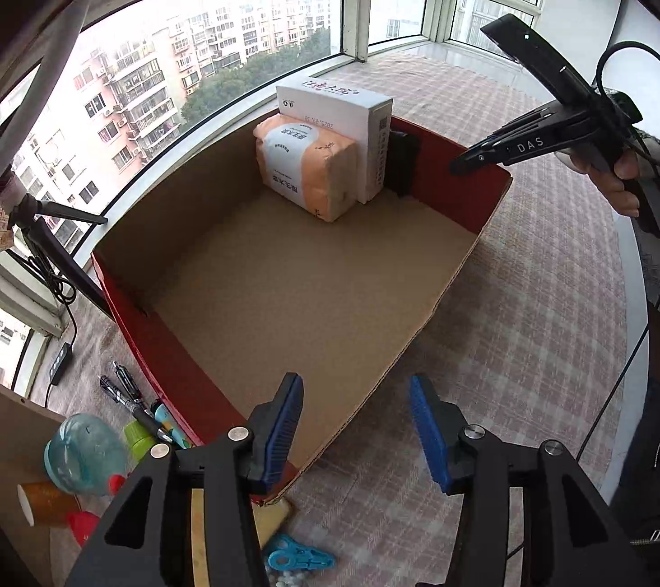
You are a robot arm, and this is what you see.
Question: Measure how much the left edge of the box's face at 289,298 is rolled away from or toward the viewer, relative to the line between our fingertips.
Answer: 1° toward the viewer

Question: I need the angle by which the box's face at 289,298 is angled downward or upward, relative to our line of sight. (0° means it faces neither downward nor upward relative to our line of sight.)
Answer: 25° upward

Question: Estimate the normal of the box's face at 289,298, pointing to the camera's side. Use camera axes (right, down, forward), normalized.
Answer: [-0.05, -0.44, -0.90]

